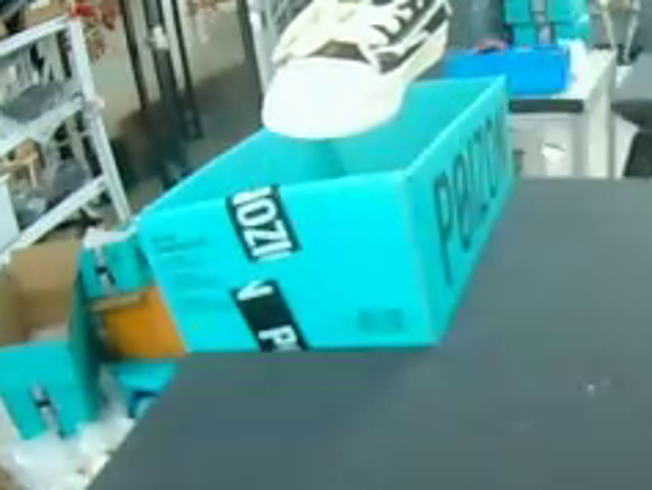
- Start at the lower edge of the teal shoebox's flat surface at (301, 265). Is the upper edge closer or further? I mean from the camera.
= closer
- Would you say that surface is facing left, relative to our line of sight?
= yep
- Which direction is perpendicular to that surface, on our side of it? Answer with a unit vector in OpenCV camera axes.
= x=-0.39, y=0.46, z=-0.80
